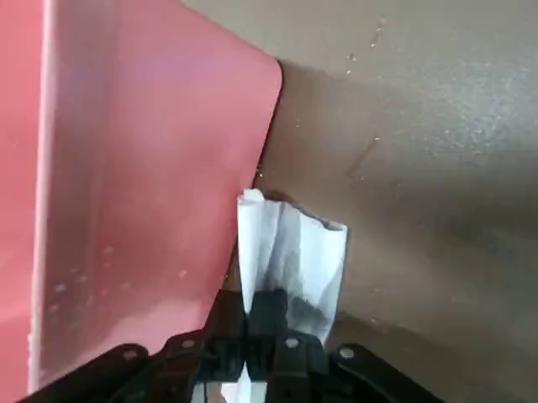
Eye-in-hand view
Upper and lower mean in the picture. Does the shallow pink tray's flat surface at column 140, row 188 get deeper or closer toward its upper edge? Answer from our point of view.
closer
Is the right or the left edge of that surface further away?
the right edge
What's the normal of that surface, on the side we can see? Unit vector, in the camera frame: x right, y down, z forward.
x=0.80, y=0.41, z=-0.45
